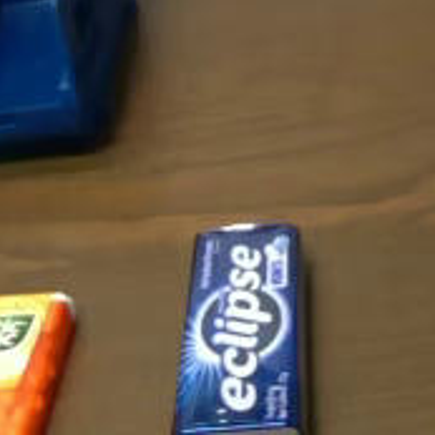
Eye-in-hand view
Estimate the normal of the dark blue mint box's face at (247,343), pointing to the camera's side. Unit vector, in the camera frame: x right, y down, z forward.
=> [-0.17, -0.66, -0.73]
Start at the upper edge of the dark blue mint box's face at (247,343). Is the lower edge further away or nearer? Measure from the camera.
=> Nearer.
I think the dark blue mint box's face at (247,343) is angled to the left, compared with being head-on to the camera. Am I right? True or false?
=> True.
